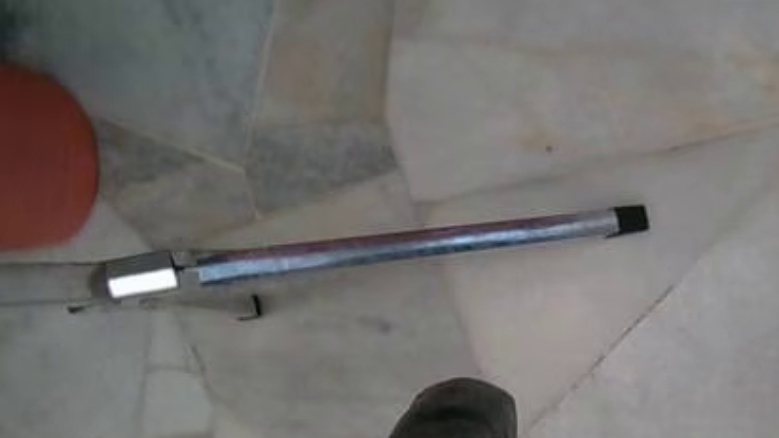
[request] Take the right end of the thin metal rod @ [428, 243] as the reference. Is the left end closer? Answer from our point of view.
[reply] yep
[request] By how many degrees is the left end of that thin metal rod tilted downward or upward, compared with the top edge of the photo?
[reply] down by 7 deg
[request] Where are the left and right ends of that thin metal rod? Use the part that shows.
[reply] [183, 273] and [646, 217]
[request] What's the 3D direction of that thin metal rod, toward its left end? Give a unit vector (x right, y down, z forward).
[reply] x=-0.91, y=0.11, z=-0.39
